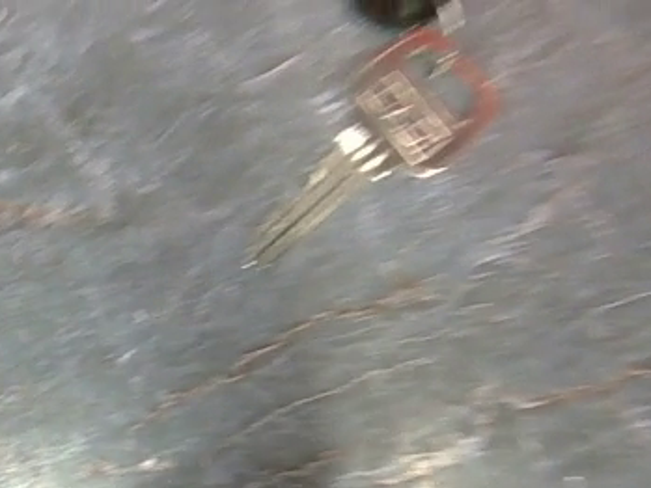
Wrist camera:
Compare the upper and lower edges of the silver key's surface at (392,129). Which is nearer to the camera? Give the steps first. Normal (right, down, forward): [0.04, -0.19, -0.98]
Result: The lower edge.
